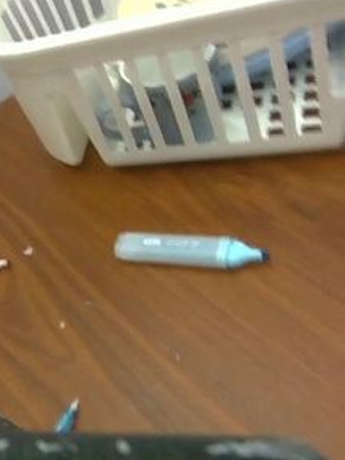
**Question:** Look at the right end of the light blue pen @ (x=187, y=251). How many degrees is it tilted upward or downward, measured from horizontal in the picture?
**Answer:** 5° down

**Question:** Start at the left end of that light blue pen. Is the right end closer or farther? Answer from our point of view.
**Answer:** closer

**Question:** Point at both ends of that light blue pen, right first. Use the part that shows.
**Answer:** (x=268, y=257) and (x=114, y=245)

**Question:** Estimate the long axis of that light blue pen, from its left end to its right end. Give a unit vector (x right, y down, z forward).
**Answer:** x=0.96, y=0.07, z=-0.28

